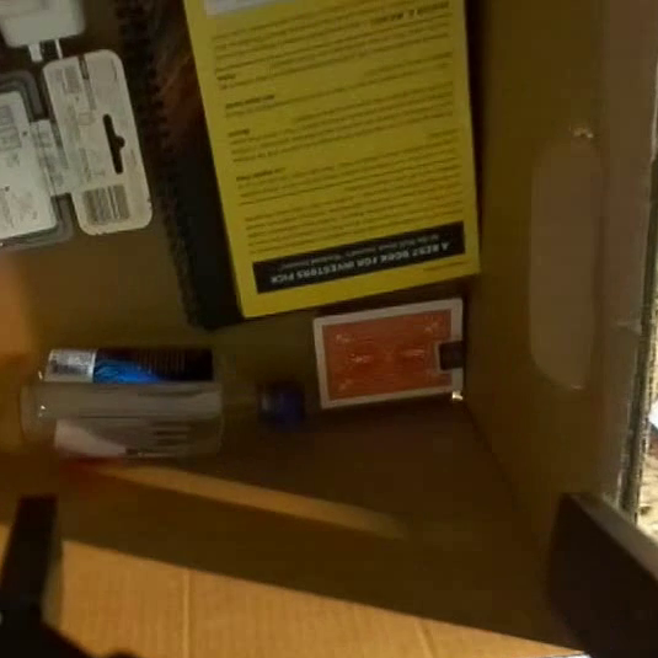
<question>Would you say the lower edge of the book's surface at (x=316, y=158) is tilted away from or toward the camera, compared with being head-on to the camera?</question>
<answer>Away</answer>
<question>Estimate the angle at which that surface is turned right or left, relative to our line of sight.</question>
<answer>Right by 5 degrees</answer>
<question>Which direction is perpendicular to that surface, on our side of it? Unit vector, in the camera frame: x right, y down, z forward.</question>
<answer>x=0.10, y=0.36, z=-0.93</answer>
